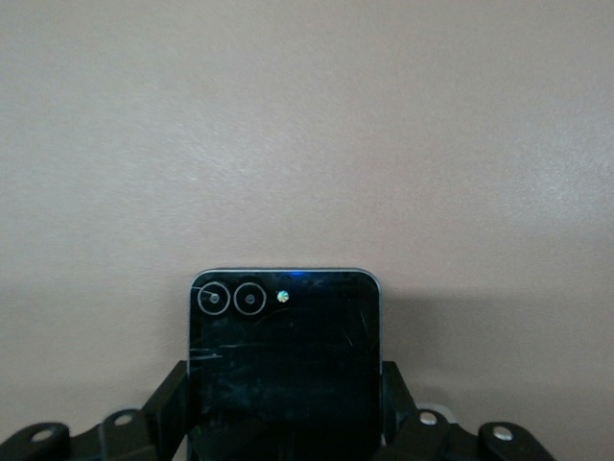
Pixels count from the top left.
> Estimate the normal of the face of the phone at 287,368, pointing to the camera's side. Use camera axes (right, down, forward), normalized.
[0.02, -0.13, -0.99]
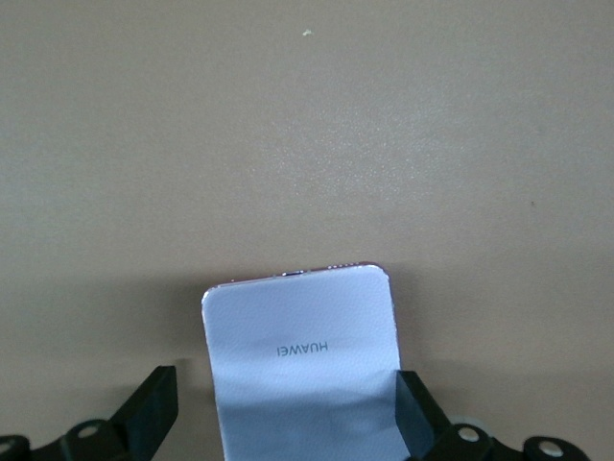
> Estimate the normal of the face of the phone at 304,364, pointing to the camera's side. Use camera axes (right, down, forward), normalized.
[-0.01, 0.02, -1.00]
